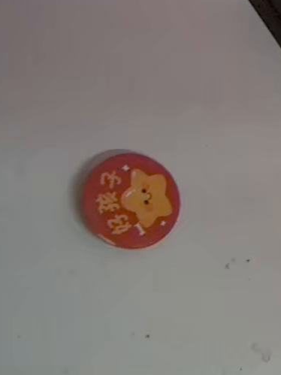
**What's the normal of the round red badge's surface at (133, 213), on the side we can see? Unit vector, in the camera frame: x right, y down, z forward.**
x=0.63, y=-0.33, z=-0.70

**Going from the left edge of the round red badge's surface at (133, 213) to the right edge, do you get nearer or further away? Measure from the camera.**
further away

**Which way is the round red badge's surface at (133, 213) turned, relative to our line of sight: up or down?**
up

